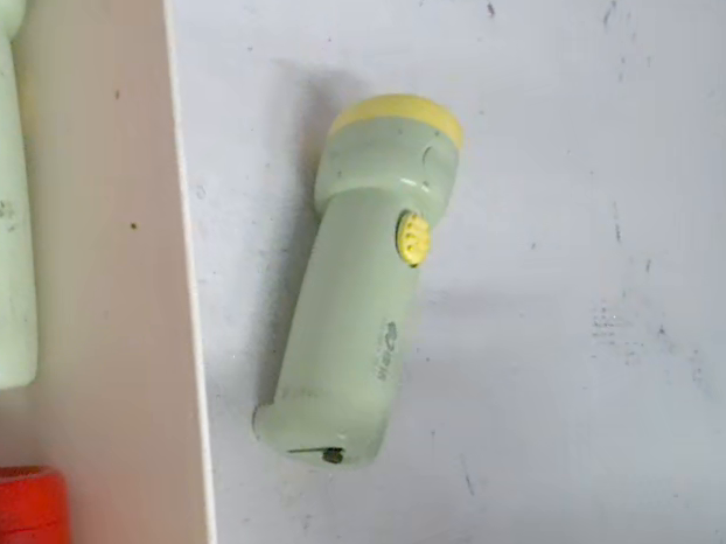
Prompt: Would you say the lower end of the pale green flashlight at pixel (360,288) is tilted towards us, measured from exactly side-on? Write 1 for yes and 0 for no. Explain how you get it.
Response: Ends: lower (324,464); upper (400,94)
Axis, upper to lower (right, down, forward): [-0.15, 0.87, -0.47]
Result: 1

